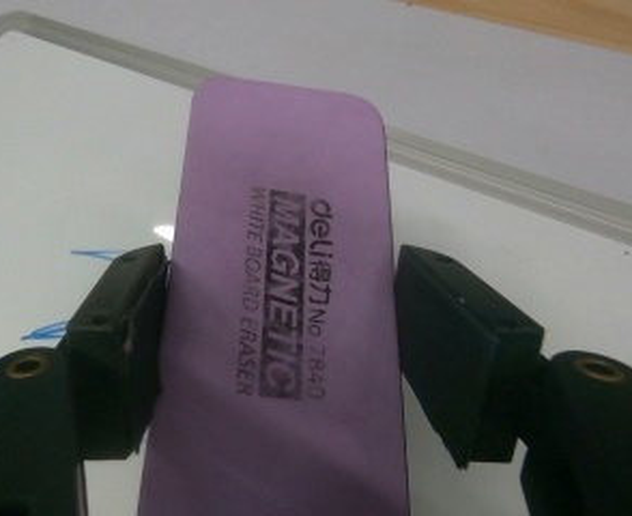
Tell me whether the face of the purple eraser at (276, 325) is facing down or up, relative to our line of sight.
up
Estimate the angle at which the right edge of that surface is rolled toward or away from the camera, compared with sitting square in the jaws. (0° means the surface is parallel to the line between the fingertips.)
away from the camera by 1°
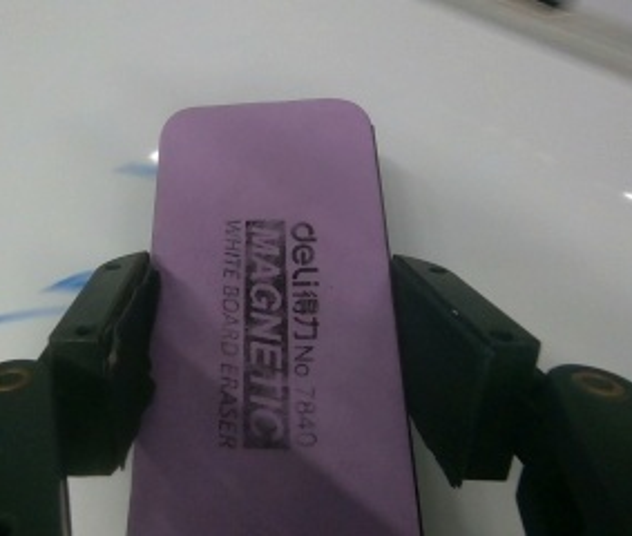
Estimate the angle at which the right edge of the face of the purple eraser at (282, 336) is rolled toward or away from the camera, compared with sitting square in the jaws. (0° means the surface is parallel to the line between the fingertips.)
toward the camera by 7°
